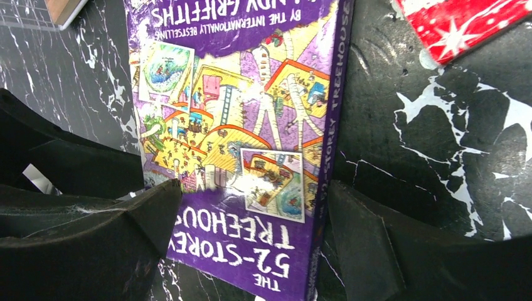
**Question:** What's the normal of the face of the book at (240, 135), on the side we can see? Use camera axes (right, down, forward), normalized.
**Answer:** (-0.49, 0.21, -0.85)

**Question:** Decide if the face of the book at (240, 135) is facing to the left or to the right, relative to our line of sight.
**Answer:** Left.

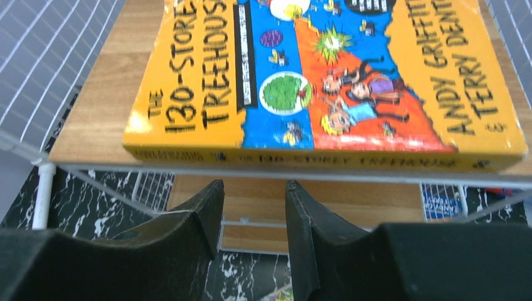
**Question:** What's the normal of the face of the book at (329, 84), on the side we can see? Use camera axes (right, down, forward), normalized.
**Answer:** (-0.12, -0.42, -0.90)

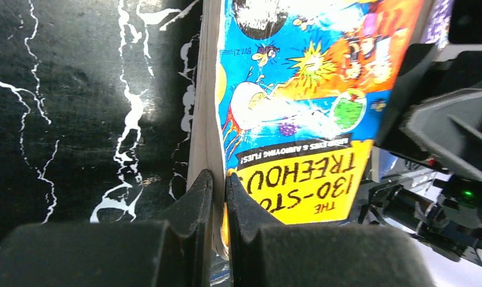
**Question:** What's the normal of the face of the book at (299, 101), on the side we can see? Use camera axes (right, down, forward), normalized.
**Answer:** (0.39, 0.33, -0.86)

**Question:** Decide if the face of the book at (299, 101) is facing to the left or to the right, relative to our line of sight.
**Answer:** Right.

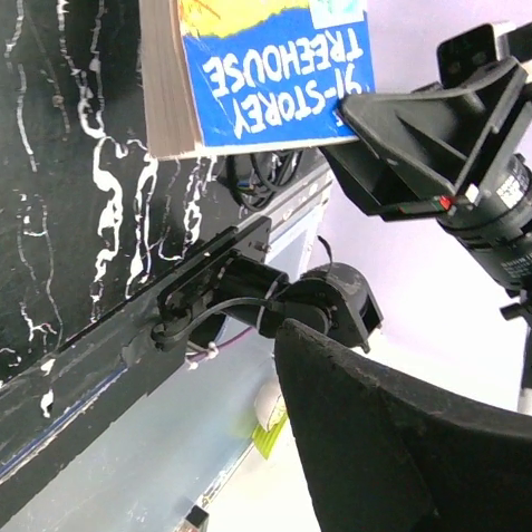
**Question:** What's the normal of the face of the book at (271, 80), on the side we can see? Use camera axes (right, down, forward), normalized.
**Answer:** (0.63, -0.01, -0.78)

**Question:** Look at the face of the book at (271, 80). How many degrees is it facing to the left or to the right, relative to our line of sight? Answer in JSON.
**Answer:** {"direction": "right", "degrees": 41}

